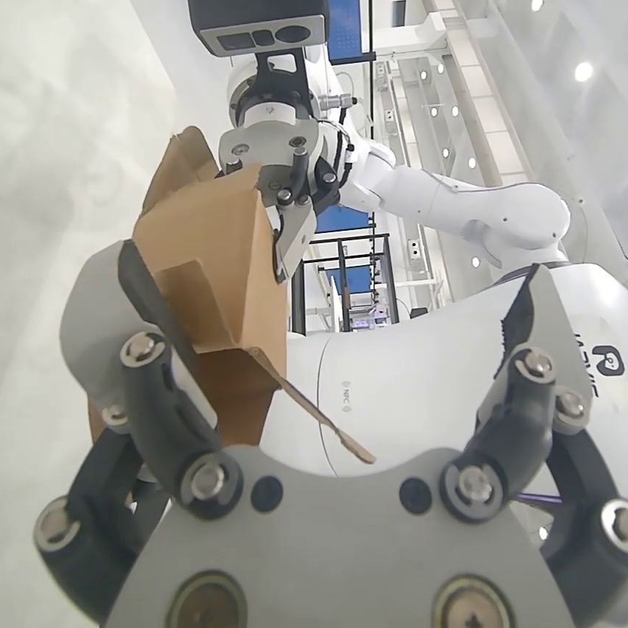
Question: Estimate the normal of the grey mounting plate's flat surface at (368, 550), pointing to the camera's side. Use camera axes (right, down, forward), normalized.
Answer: x=-0.16, y=-0.67, z=-0.73

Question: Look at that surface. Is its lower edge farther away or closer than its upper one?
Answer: Closer.

